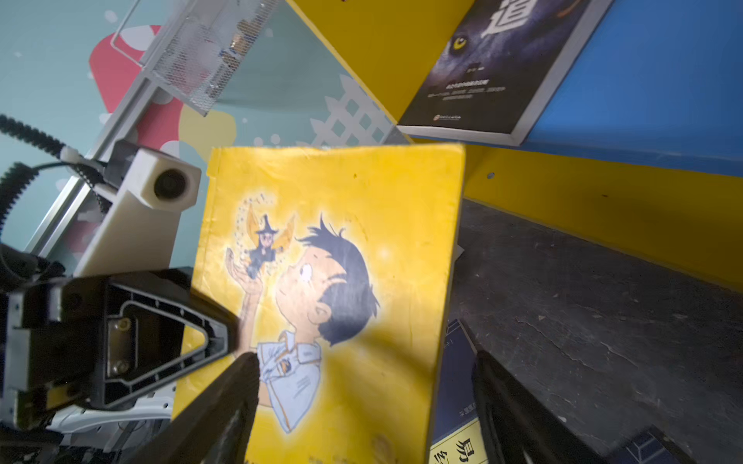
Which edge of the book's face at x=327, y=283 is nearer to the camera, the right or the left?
right

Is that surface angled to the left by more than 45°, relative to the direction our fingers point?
no

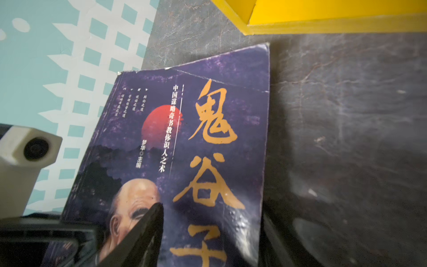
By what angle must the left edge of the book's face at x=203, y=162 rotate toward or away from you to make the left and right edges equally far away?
turn it toward me by 28°

